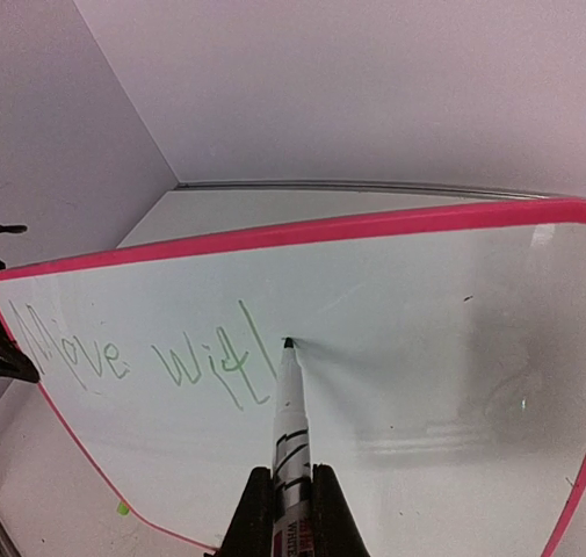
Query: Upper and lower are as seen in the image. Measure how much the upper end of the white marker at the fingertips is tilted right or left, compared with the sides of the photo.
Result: 1 degree left.
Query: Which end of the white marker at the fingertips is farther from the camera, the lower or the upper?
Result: The upper end.
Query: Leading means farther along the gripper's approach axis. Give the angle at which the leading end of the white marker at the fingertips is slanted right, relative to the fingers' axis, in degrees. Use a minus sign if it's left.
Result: -1
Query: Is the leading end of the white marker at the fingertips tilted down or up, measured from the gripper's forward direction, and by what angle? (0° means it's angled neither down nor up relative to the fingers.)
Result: 2 degrees down.
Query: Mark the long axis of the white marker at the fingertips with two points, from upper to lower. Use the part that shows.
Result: <289, 338> and <293, 556>
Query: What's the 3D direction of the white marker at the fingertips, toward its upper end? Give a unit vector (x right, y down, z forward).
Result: x=-0.02, y=-0.41, z=0.91
